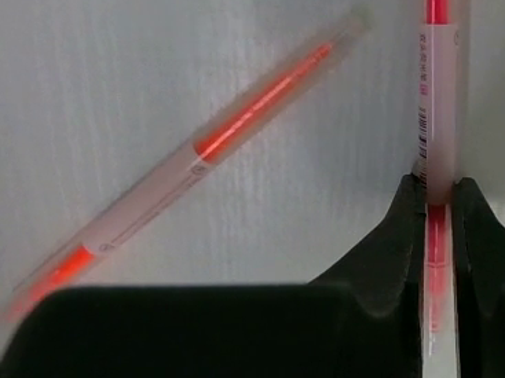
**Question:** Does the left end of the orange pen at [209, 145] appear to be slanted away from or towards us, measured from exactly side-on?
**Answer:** Away

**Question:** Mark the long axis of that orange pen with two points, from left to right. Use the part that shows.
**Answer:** [5, 316] and [365, 14]

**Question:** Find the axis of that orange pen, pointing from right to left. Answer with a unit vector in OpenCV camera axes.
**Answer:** (-0.64, 0.52, 0.56)

